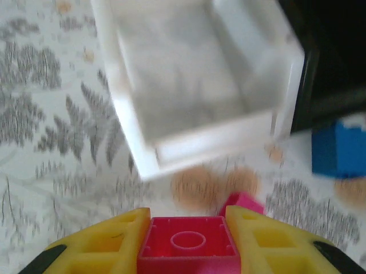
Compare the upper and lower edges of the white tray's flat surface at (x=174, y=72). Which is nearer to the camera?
the lower edge
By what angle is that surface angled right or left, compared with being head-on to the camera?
right by 2°
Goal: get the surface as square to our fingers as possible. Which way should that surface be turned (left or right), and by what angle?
turn it left by 7°
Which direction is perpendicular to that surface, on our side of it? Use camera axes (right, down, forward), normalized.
x=0.07, y=-0.28, z=-0.96
